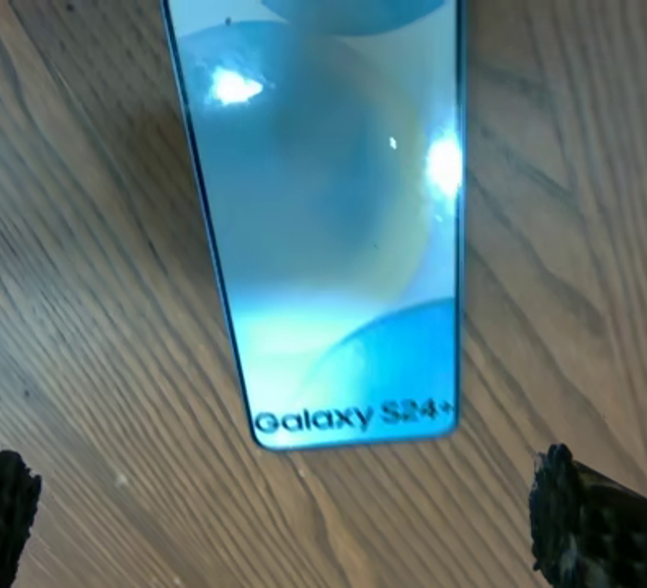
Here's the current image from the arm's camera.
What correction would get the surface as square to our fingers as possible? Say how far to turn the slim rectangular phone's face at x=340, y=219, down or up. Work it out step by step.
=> Normal (right, down, forward): (0.03, 0.44, -0.90)
Fingers: (-0.05, -0.44, 0.90)
Result: 0 deg
